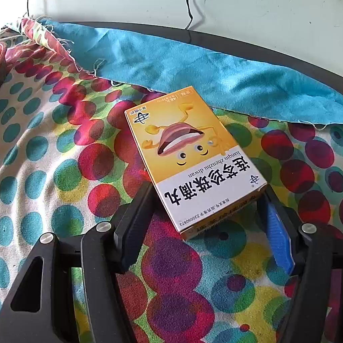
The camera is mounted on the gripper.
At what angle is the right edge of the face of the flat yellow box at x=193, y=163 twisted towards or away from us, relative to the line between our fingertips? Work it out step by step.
Normal (right, down, forward): x=-0.14, y=-0.44, z=-0.89
Line between the fingertips: x=0.99, y=0.02, z=-0.17
Result: 0°

